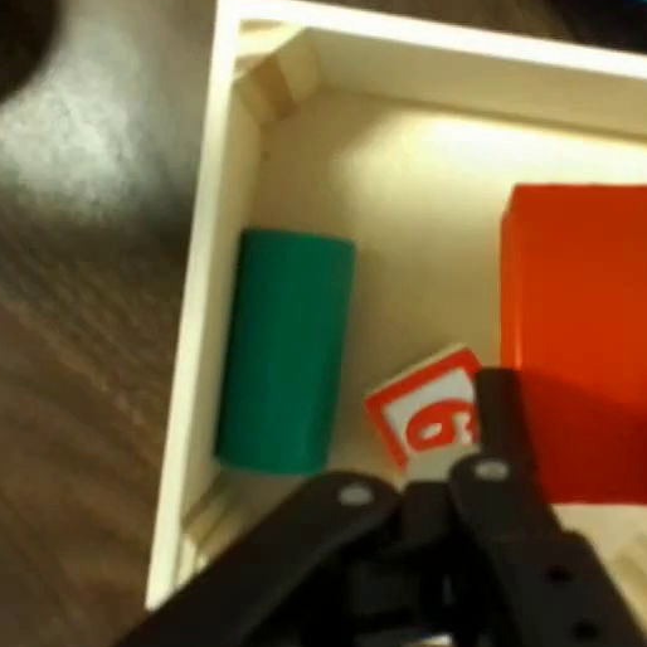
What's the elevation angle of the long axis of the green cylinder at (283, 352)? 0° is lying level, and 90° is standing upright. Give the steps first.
Ends: upper (292, 232); lower (273, 473)
Axis, lower to upper (right, down, forward): x=0.08, y=-0.99, z=-0.06
Up: x=-0.04, y=0.04, z=-1.00
Result: 1 deg.

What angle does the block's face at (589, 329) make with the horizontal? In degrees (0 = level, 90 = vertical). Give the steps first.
Normal (right, down, forward): x=-0.14, y=-0.06, z=-0.99
Up: x=-0.04, y=0.04, z=-1.00
Result: 8 deg.

